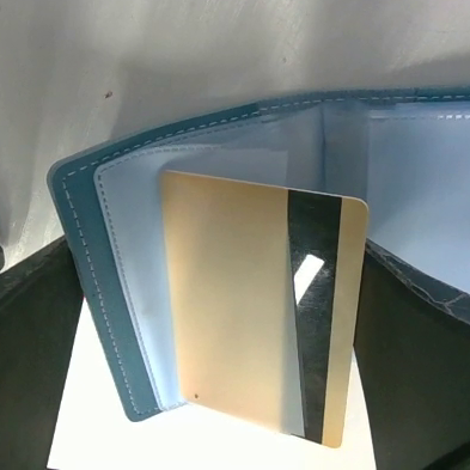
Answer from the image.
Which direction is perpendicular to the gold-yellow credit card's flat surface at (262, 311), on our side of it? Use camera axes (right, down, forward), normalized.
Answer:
[-0.28, 0.44, -0.85]
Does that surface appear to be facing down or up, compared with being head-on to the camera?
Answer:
down
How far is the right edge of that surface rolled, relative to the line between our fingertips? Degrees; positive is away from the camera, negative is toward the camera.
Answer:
-18
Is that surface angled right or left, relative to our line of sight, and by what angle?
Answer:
17° left
